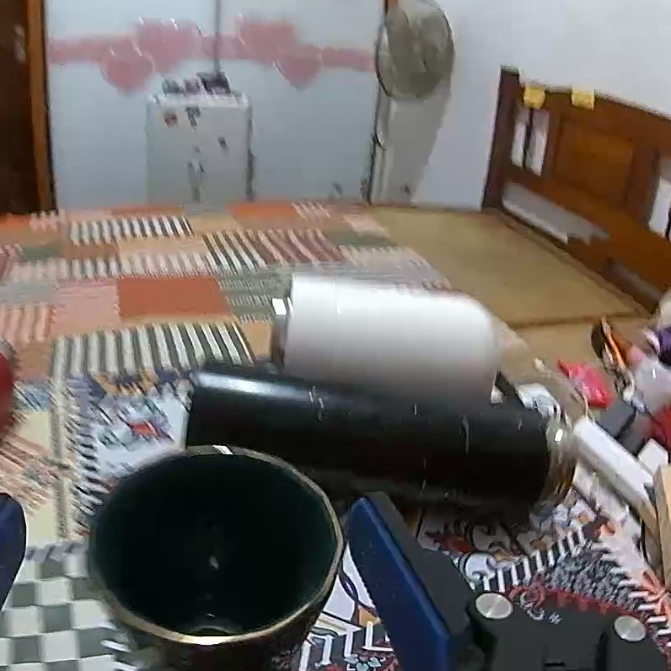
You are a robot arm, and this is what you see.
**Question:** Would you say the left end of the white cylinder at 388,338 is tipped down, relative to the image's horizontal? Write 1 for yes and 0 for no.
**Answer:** 0

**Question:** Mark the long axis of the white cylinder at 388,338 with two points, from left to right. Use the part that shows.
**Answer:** 275,323 and 499,356

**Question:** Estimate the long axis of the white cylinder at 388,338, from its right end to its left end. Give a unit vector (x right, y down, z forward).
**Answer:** x=-0.99, y=-0.13, z=-0.07

